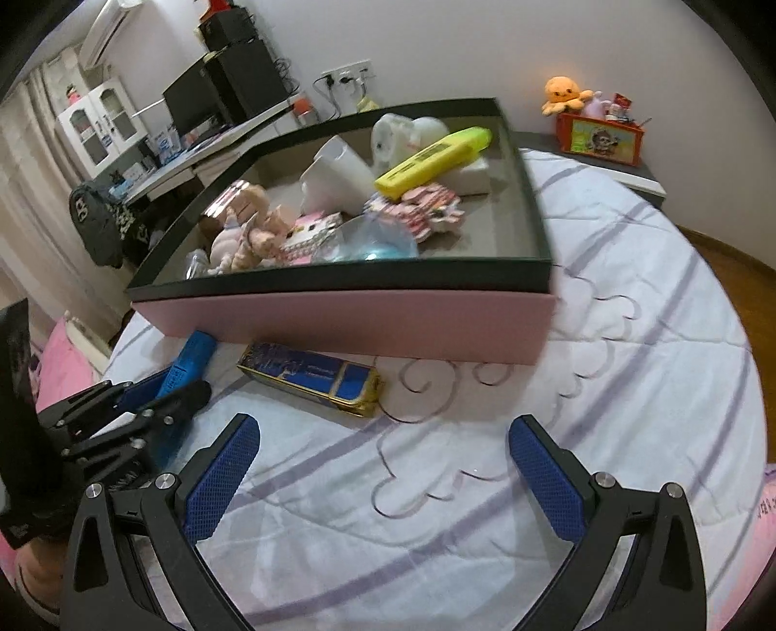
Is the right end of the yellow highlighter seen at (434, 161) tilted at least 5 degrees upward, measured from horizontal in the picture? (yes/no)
yes
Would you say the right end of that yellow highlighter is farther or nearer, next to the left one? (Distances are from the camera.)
farther
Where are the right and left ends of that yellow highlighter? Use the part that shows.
(490, 131) and (380, 194)
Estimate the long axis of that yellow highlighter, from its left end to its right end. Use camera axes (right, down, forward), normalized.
(0.75, -0.63, 0.19)
